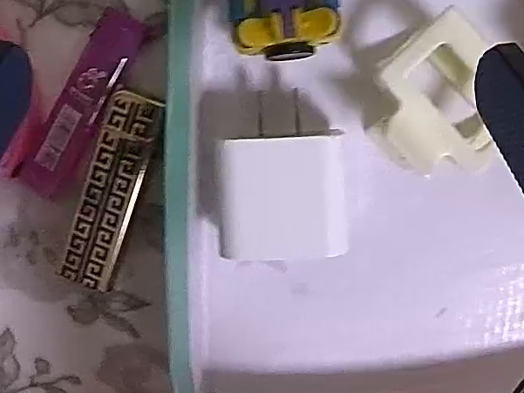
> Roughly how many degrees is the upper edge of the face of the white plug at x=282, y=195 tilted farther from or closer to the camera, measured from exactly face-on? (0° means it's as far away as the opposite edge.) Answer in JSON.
{"direction": "closer", "degrees": 10}
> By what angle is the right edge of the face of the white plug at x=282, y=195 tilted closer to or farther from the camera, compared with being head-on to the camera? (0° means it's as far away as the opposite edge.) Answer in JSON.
{"direction": "none", "degrees": 0}
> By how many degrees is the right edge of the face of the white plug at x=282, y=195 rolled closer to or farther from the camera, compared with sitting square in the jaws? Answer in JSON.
{"direction": "closer", "degrees": 4}
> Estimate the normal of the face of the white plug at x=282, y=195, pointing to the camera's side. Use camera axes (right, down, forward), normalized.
[-0.04, 0.17, -0.98]
